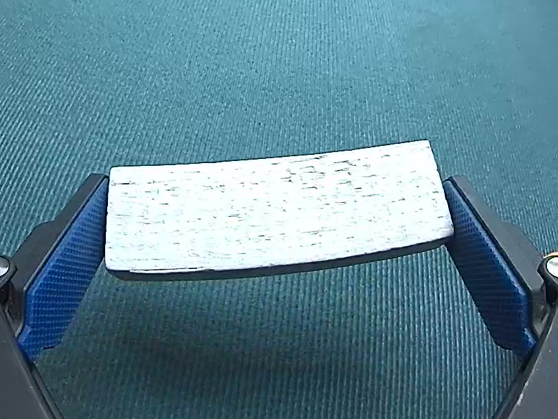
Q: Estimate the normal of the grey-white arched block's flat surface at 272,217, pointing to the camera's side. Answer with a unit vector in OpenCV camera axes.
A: [0.00, -0.39, -0.92]
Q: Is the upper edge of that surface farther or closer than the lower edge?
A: Farther.
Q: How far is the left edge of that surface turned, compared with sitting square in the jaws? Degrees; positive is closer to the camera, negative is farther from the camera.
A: -1
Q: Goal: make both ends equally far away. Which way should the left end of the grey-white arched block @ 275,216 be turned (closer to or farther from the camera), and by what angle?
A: Turn it farther from the camera by 3°.
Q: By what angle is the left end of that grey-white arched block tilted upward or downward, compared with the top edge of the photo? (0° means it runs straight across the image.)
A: Downward by 7°.
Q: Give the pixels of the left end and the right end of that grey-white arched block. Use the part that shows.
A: 102,226 and 446,187
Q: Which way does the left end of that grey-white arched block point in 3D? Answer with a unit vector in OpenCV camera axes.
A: [-0.99, 0.12, -0.05]
